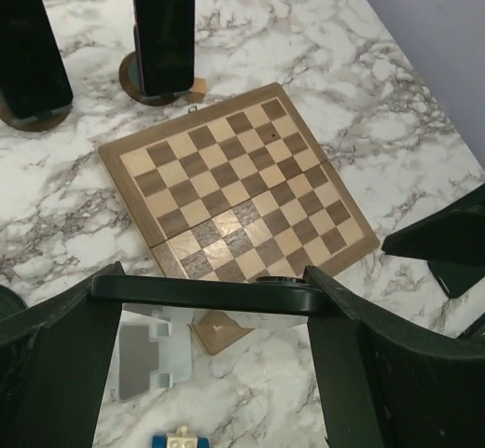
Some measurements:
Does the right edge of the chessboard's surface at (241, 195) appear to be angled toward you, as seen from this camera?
No
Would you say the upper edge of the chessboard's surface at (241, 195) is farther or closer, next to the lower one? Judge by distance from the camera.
Farther
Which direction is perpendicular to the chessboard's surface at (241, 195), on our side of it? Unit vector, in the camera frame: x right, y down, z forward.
x=0.30, y=-0.29, z=-0.91
